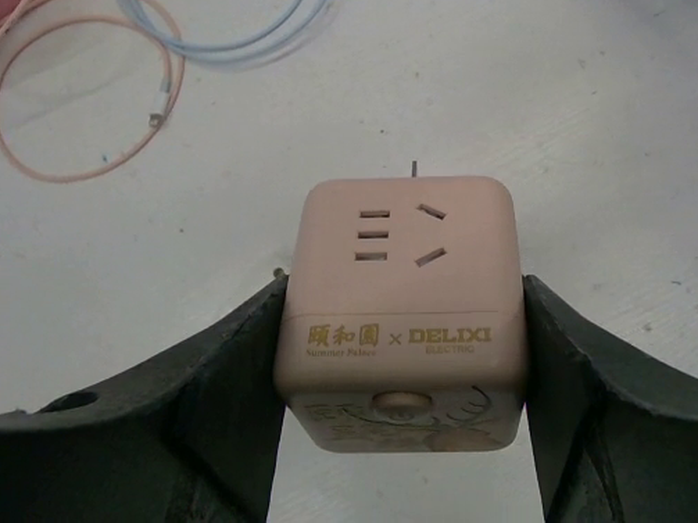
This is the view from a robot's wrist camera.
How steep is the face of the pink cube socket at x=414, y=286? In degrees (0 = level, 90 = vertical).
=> 25°
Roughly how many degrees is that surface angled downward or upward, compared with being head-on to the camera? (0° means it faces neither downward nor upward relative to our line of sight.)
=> 26° up
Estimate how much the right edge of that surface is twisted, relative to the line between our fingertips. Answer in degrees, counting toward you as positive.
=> 2
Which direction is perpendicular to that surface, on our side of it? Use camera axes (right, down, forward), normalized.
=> (-0.16, -0.48, -0.86)
